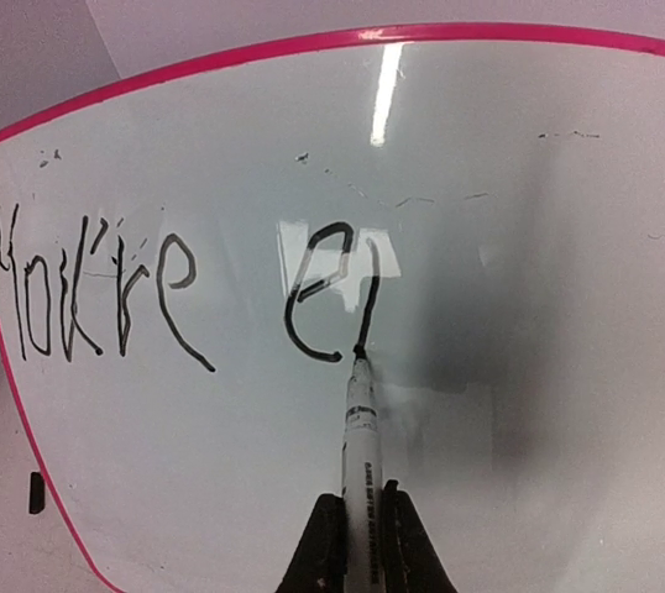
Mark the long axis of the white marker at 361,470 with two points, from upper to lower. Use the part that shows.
359,347 and 363,592
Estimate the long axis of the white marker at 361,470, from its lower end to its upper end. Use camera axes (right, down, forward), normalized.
(0.05, -0.36, 0.93)
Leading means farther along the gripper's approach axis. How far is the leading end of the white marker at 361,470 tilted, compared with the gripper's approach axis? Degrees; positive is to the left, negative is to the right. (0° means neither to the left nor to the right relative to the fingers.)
1
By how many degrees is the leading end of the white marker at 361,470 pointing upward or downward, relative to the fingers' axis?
Down by 5°
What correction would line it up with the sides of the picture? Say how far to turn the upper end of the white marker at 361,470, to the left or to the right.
Turn it right by 1°
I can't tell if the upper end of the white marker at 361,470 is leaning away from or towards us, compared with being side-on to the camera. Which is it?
Away
